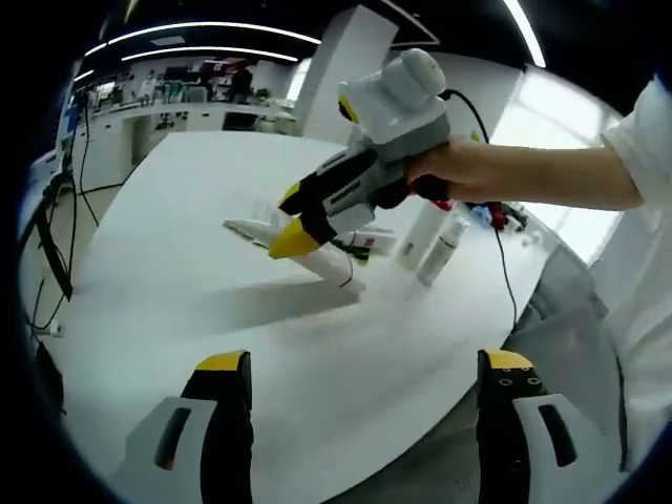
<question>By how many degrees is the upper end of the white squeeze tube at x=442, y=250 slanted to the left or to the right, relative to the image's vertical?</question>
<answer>33° to the right</answer>
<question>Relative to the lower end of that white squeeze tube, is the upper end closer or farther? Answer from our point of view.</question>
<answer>closer</answer>
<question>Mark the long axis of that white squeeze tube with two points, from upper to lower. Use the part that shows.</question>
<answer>x=462, y=218 and x=420, y=282</answer>
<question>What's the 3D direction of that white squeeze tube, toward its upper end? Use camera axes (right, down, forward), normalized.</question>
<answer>[0.30, -0.78, -0.55]</answer>
